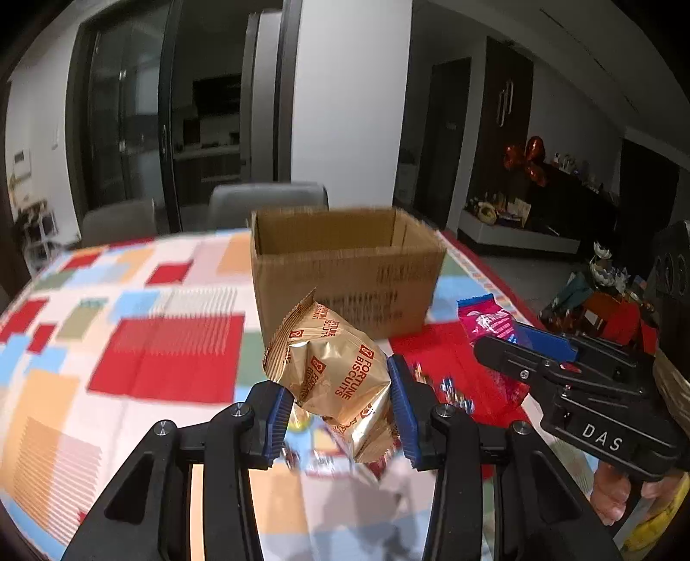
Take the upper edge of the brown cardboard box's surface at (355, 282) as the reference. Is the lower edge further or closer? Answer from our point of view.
further

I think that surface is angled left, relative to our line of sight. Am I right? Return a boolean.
false

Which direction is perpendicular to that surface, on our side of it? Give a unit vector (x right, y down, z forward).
(0.27, 0.56, -0.78)

